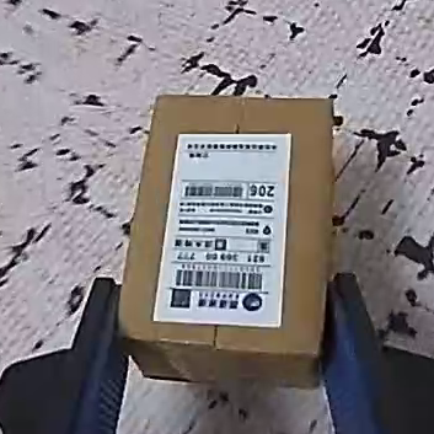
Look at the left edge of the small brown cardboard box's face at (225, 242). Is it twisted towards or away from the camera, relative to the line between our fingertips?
away from the camera
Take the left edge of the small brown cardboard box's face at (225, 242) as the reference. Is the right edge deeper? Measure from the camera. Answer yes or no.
no
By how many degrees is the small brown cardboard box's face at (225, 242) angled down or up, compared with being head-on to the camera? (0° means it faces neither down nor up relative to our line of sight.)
25 degrees up
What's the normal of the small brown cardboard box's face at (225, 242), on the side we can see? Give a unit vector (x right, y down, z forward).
x=-0.17, y=-0.44, z=-0.88
